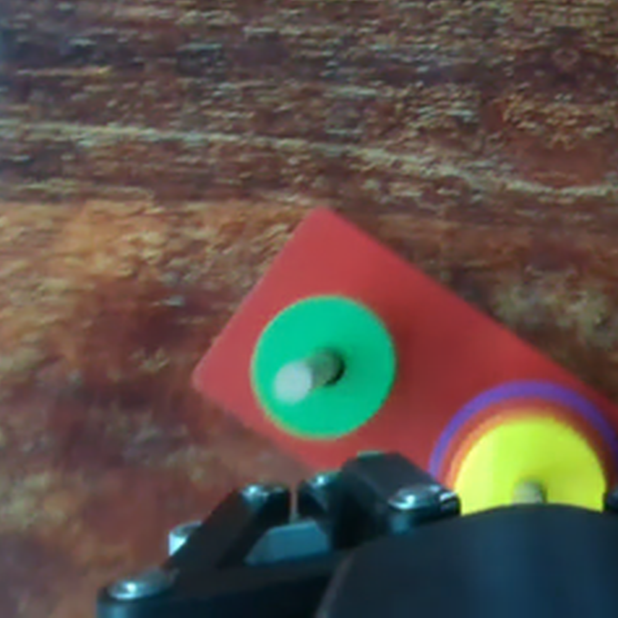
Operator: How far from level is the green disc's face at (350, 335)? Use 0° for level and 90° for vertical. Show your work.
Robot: Normal (right, down, forward): x=-0.10, y=-0.02, z=-1.00
Up: x=-0.18, y=0.03, z=-0.98
Result: 5 deg.
